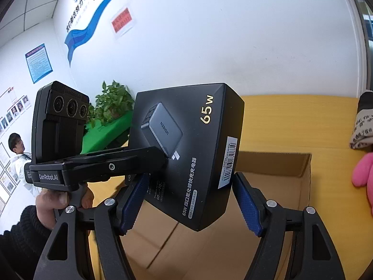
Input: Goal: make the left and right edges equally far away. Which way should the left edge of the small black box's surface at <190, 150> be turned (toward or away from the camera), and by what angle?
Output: turn it toward the camera by 33°
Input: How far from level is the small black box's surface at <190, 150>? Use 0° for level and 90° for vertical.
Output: 48°
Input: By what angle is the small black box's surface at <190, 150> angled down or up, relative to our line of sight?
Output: 0°
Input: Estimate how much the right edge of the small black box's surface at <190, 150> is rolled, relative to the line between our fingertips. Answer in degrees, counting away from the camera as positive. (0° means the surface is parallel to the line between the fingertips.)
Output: -34
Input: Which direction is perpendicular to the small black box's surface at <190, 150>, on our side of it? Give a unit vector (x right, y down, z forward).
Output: (-0.57, -0.05, -0.82)
